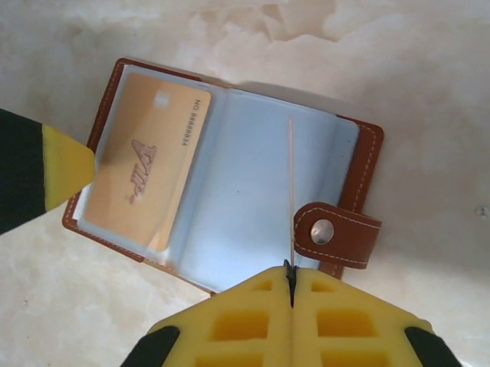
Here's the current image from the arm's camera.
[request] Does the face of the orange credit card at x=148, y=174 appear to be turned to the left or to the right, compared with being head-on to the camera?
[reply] left
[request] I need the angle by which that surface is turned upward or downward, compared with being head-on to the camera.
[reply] up by 4 degrees
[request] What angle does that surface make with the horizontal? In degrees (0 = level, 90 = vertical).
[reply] 1 degree
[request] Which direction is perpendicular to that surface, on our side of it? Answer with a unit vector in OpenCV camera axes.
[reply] (-0.41, -0.02, -0.91)
